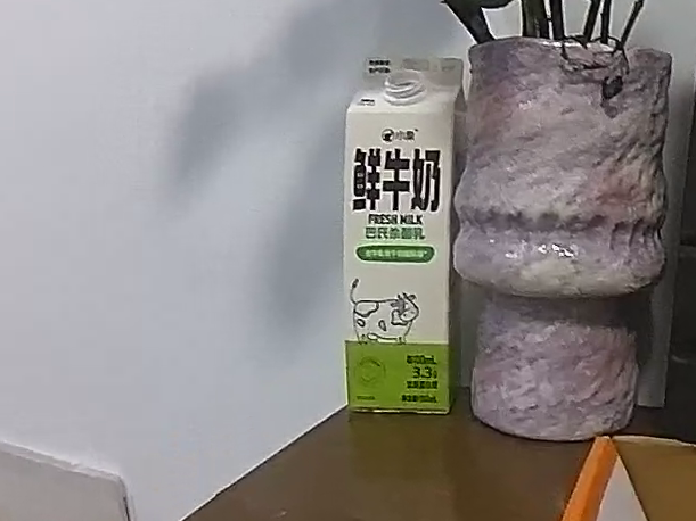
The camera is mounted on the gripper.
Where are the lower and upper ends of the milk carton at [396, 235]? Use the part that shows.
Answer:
[399, 414] and [404, 56]
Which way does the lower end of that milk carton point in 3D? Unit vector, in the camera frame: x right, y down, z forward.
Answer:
[0.02, 0.99, 0.13]
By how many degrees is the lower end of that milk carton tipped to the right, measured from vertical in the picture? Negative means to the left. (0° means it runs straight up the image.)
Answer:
-1
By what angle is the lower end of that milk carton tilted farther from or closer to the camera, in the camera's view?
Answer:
6° farther.
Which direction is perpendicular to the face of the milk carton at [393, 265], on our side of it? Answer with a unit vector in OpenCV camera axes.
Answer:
[-0.27, 0.14, -0.95]
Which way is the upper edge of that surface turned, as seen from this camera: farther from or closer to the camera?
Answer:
Closer.
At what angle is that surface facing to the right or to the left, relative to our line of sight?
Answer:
13° left.
